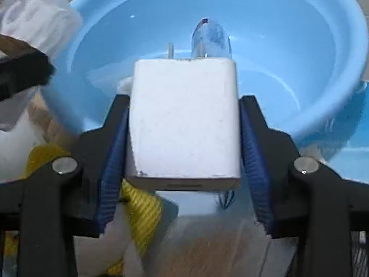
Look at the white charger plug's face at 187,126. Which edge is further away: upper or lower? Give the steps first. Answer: Normal (right, down, forward): (-0.05, -0.26, -0.96)
Result: upper
